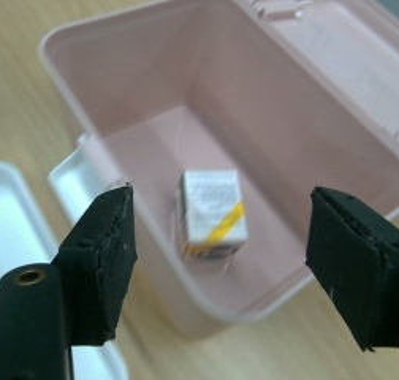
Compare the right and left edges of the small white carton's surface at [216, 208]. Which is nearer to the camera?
Left
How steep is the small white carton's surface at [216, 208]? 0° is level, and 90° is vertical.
3°
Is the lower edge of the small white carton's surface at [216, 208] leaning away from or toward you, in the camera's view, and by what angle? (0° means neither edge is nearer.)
23° toward
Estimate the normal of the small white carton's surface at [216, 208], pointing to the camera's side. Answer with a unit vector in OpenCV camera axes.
x=0.13, y=-0.44, z=-0.89
